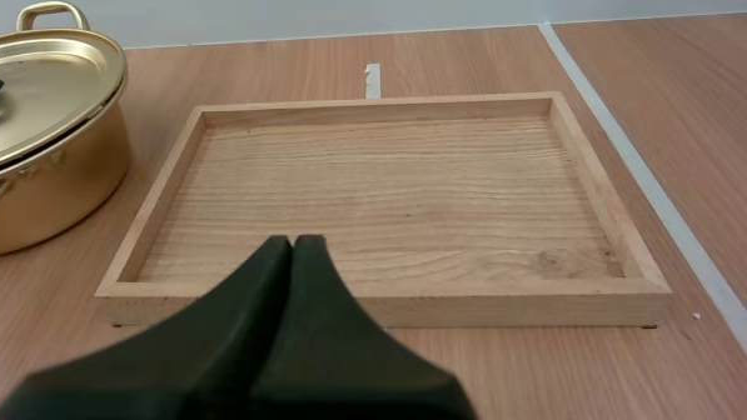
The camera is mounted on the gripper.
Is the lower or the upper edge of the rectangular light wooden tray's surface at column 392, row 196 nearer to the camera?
The lower edge.

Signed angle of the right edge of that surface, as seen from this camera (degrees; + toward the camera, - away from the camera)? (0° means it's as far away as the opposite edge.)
2

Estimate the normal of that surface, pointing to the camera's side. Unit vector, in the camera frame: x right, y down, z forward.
(-0.05, -0.68, -0.73)

